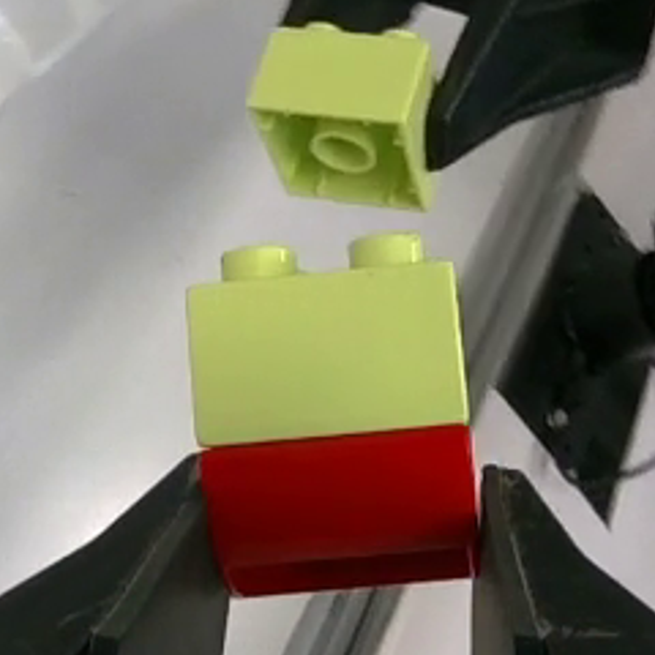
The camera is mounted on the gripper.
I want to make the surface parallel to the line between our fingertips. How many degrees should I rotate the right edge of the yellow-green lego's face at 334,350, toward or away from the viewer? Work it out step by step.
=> Normal (right, down, forward): (-0.11, -0.06, -0.99)
Line between the fingertips: (1.00, 0.01, -0.05)
Result: Turn it 3° away from the viewer.
